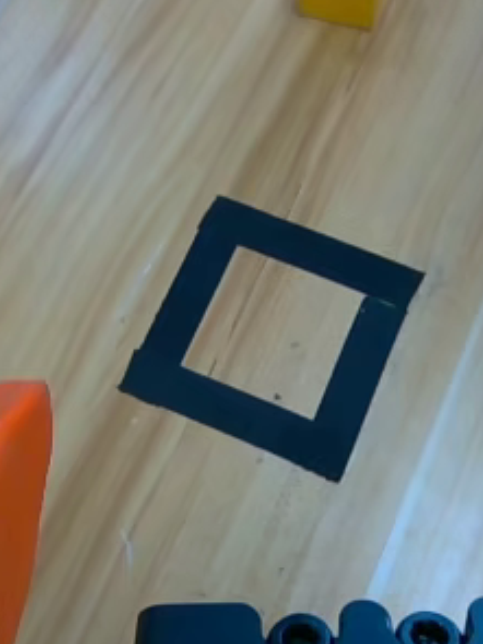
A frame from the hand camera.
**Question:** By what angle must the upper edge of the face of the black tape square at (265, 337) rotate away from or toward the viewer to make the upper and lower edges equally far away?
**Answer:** Turn it 20° toward the viewer

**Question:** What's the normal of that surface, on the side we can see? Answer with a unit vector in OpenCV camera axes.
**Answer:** x=-0.09, y=-0.36, z=-0.93

